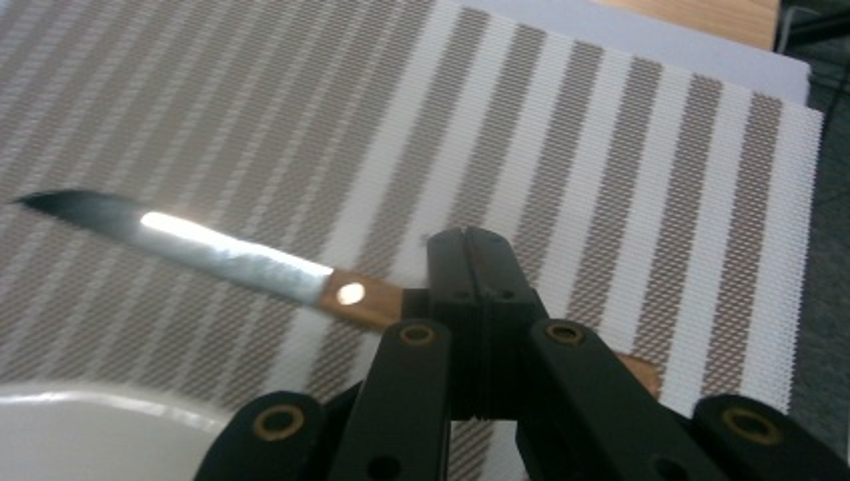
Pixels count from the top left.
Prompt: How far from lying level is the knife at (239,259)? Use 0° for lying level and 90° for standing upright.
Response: 3 deg

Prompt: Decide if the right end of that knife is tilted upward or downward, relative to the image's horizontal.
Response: down

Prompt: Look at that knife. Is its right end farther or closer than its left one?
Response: closer

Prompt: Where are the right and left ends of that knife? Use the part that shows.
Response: (400,315) and (25,185)

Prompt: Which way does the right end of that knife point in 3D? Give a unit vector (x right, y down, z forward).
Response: [0.95, 0.30, -0.11]

